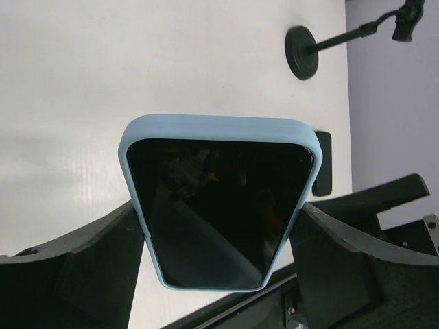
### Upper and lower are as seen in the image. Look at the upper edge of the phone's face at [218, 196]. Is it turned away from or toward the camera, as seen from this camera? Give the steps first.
Normal (right, down, forward): (-0.01, 0.68, -0.73)
Result: Toward.

